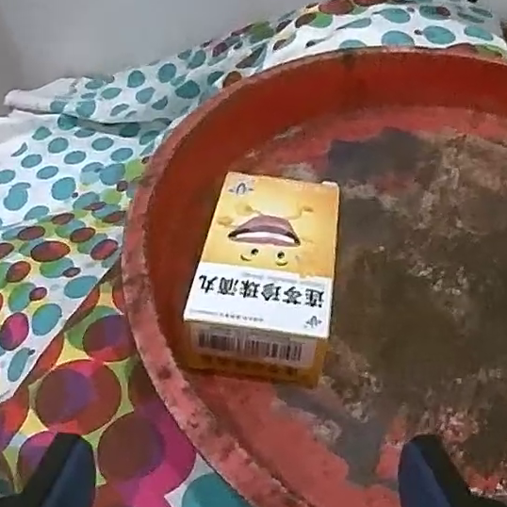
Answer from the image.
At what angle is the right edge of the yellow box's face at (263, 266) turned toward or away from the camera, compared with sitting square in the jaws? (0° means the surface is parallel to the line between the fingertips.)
1 degree away from the camera.

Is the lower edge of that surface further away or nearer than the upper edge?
Nearer.

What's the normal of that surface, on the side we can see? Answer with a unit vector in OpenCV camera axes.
[0.03, -0.71, -0.70]

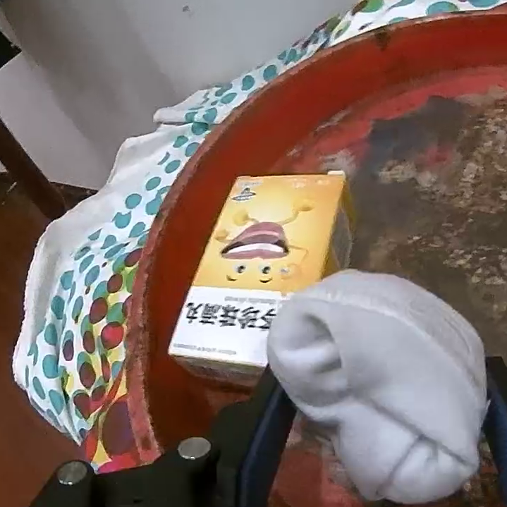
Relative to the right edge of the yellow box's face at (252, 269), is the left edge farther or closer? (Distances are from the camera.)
Farther.

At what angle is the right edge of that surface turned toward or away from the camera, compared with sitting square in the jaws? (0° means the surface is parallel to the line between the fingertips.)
7 degrees toward the camera.

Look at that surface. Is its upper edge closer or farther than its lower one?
Farther.

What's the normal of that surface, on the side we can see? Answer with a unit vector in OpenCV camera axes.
[-0.34, -0.60, -0.73]

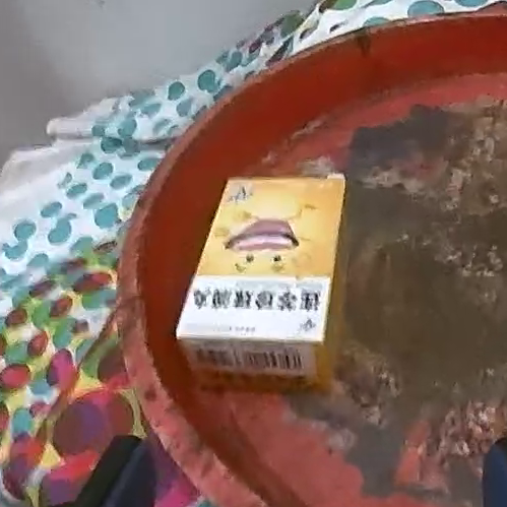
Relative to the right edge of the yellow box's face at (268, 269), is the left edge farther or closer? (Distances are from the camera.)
Farther.

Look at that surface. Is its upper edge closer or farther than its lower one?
Farther.

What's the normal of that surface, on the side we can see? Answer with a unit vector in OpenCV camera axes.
[-0.17, -0.72, -0.68]

